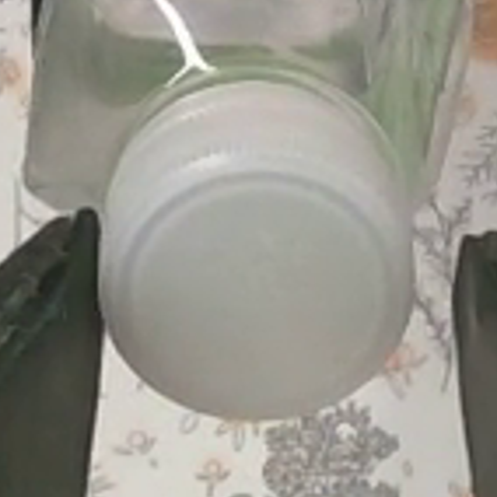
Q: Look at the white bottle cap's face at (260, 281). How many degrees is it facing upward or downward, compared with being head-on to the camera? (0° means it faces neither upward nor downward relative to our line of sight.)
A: downward by 31 degrees
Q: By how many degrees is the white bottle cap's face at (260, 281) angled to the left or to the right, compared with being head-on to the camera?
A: to the right by 5 degrees
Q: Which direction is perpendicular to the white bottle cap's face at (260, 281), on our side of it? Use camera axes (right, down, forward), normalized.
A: x=0.06, y=0.50, z=-0.87
